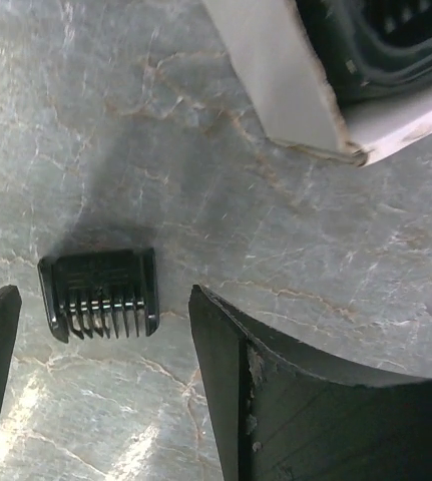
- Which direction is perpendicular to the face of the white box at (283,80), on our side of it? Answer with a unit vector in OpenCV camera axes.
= x=-0.88, y=0.48, z=-0.03
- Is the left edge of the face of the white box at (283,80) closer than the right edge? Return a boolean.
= False
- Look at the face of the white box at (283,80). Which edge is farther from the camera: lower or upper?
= Lower
